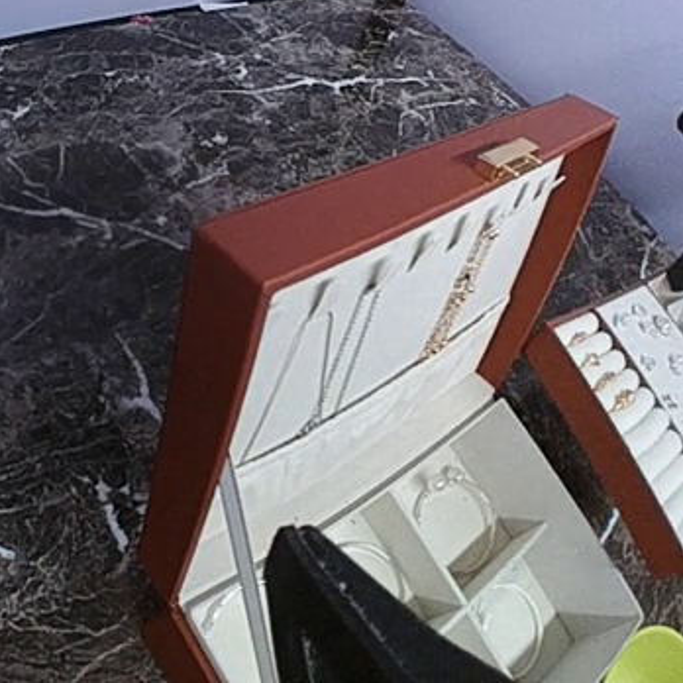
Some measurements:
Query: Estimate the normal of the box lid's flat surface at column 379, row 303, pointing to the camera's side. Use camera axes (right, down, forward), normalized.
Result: [0.68, 0.62, -0.39]
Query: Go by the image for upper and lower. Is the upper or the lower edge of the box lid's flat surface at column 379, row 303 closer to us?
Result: Upper
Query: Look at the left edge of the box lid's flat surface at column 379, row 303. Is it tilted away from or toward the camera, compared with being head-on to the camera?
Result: Toward
